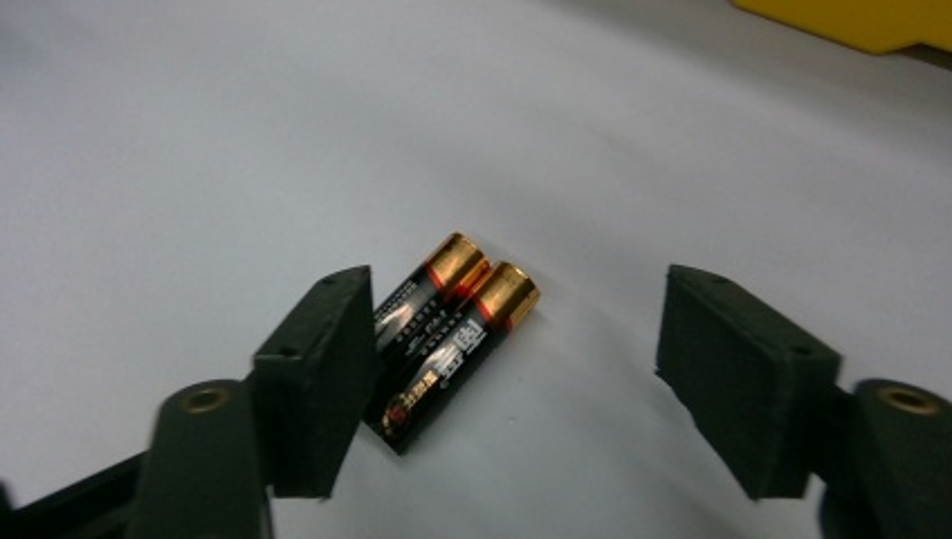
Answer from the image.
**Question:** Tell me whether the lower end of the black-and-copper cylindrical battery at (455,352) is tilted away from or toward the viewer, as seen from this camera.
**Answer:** Toward.

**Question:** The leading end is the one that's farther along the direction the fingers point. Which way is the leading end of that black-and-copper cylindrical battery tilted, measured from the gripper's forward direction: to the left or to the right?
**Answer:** Right.

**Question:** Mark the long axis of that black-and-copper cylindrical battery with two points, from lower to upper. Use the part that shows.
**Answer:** (382,437) and (523,272)

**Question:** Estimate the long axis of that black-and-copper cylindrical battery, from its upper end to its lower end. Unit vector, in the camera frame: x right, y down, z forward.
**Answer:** [-0.64, 0.70, -0.32]

